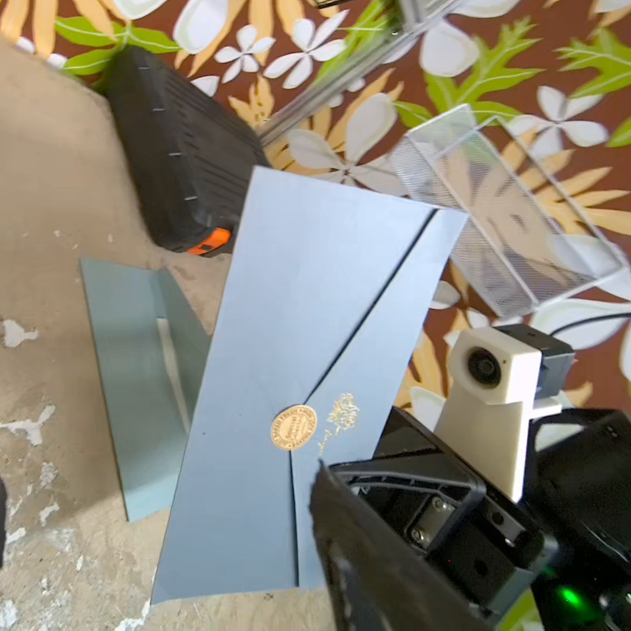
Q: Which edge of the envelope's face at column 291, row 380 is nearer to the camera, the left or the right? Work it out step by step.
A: Normal (right, down, forward): x=0.50, y=0.40, z=-0.77
Result: The left edge
